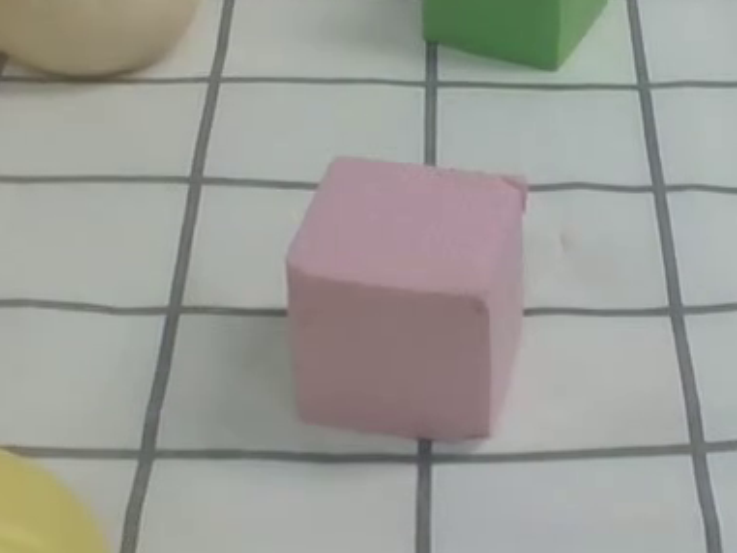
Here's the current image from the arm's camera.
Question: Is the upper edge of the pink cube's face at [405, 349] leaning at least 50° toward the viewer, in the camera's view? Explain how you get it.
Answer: Normal (right, down, forward): x=-0.21, y=0.59, z=-0.78
Result: Nope

